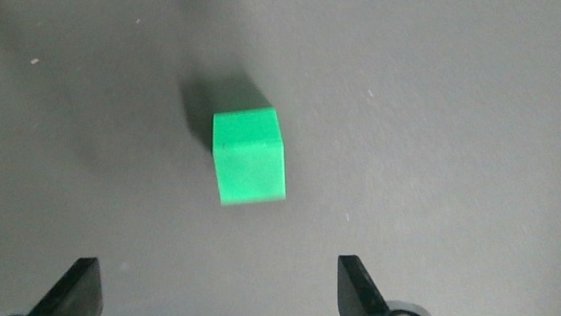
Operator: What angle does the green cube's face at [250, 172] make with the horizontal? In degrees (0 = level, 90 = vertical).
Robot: 3 deg.
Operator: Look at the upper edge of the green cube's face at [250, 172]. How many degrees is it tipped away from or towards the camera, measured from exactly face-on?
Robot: Towards the camera by 35 deg.
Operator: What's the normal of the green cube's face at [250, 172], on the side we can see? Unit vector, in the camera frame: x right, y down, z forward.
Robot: x=0.13, y=0.54, z=-0.83
